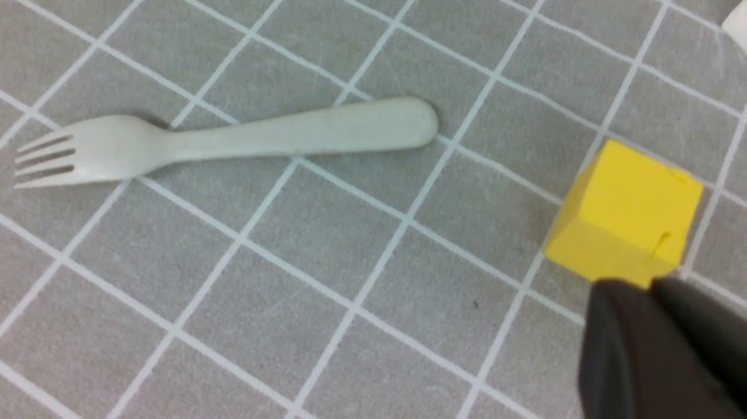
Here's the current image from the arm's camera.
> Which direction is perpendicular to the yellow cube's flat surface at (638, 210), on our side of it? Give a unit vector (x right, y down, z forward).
(0.15, -0.38, -0.91)
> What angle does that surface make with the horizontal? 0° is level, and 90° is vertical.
1 degree
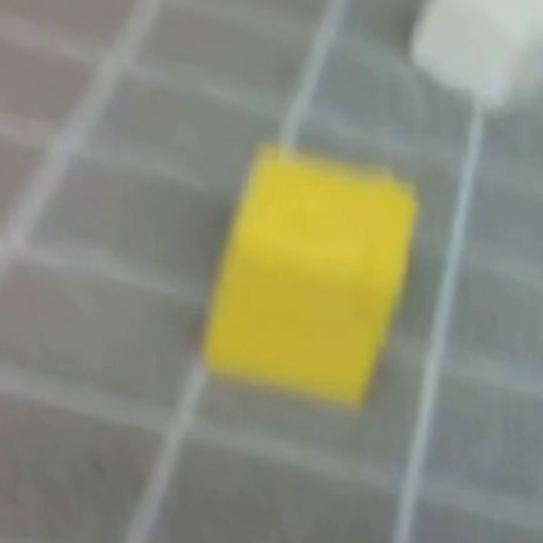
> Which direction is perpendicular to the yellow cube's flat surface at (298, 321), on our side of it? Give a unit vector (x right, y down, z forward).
(-0.17, 0.64, -0.75)
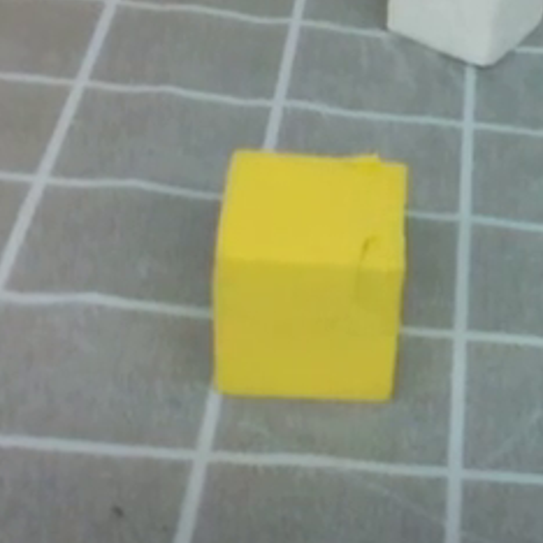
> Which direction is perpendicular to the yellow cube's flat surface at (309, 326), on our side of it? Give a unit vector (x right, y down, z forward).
(-0.07, 0.64, -0.77)
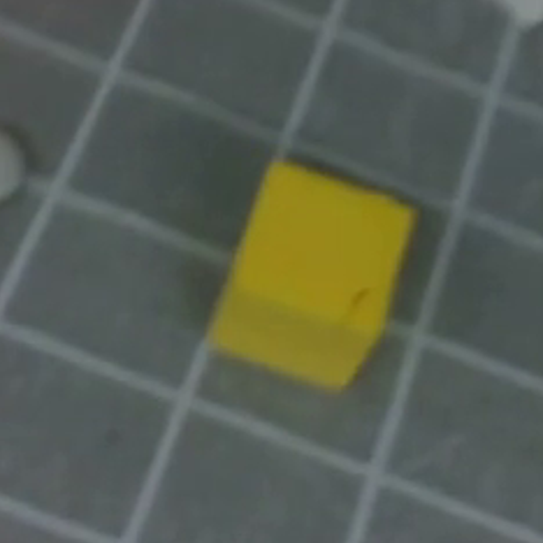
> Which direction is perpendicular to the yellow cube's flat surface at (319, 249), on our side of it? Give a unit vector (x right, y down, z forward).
(0.21, -0.41, -0.89)
